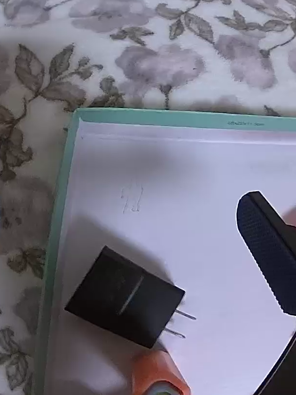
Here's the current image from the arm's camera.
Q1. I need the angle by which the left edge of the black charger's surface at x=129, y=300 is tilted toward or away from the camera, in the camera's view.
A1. toward by 2°

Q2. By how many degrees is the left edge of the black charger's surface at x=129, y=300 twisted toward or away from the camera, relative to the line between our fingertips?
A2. 0°

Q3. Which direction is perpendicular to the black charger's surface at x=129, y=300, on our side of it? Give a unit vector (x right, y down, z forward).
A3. (0.10, -0.23, -0.97)

